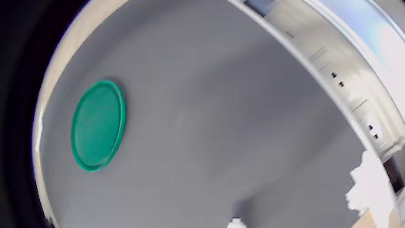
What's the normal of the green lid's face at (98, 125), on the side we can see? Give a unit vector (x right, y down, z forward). x=-0.14, y=-0.26, z=-0.96
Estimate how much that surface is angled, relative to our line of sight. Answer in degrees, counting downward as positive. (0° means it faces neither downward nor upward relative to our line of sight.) -15
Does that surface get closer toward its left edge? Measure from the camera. nope
